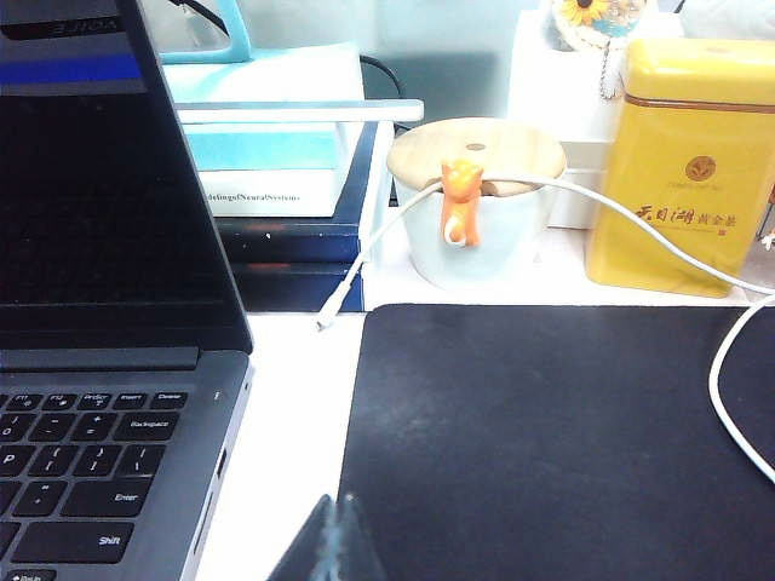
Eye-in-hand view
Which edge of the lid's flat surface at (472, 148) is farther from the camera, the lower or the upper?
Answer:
Upper.
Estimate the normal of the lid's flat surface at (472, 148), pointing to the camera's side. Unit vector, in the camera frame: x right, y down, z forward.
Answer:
x=-0.03, y=-0.75, z=-0.66
